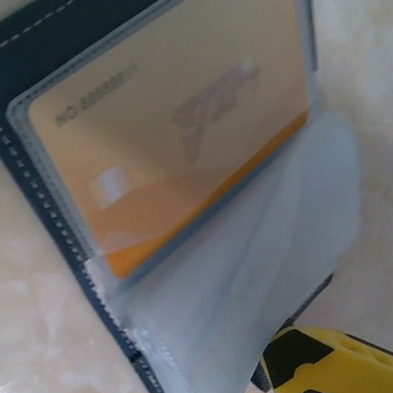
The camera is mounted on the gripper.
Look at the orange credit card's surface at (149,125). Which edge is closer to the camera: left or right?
Left
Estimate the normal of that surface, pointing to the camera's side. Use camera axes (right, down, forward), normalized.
(0.69, 0.19, -0.70)
